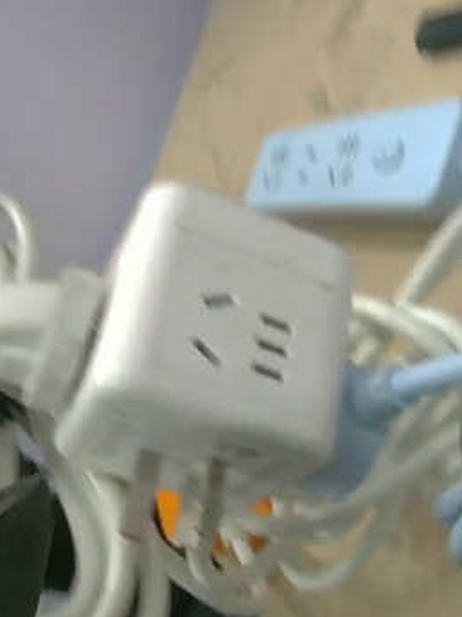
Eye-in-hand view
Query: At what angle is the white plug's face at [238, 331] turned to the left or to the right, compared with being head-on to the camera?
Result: 19 degrees right
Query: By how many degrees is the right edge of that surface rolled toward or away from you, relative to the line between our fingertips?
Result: 20 degrees away
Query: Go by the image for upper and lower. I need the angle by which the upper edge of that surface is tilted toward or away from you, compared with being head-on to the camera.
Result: 24 degrees away
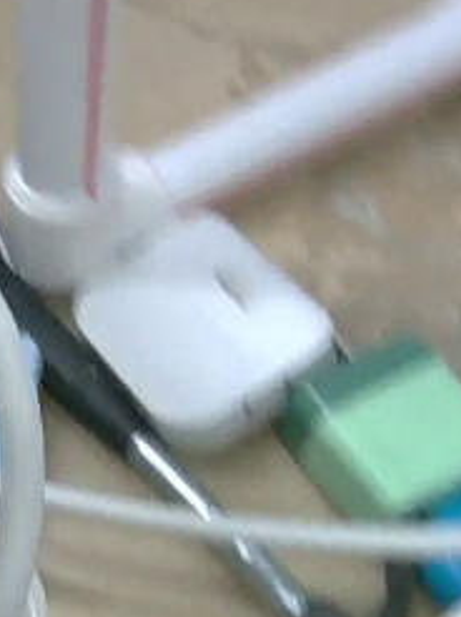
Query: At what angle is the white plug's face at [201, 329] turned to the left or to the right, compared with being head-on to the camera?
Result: 7 degrees left
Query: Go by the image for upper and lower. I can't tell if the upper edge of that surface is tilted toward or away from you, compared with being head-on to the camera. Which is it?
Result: Away
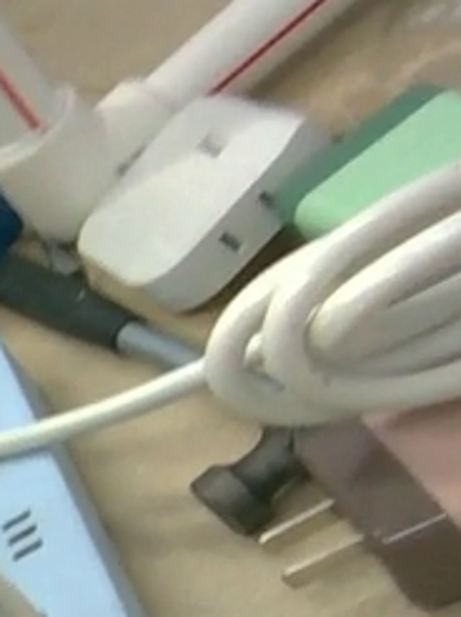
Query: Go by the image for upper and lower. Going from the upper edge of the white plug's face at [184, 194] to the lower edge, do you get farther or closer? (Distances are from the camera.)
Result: Closer
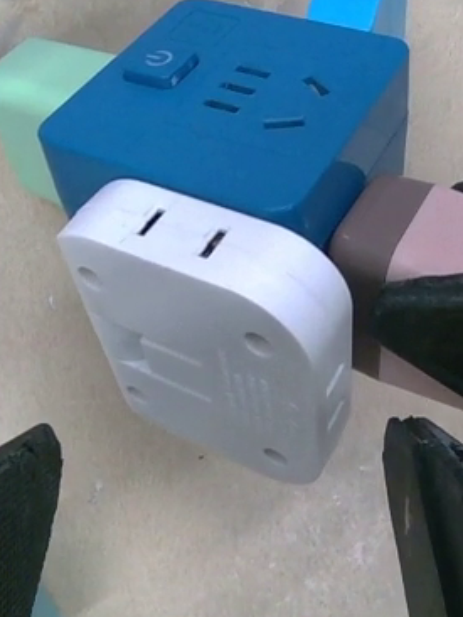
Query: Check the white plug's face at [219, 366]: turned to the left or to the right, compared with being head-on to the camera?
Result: Left
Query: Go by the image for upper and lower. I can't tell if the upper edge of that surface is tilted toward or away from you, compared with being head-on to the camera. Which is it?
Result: Toward
